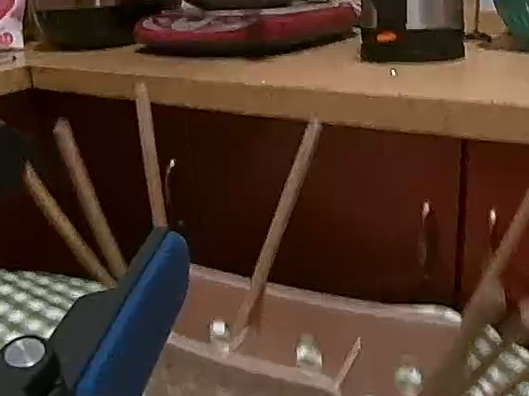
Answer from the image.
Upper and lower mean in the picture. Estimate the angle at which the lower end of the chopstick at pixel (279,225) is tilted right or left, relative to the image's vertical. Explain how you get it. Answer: Ends: lower (241,330); upper (317,119)
Result: 20° left
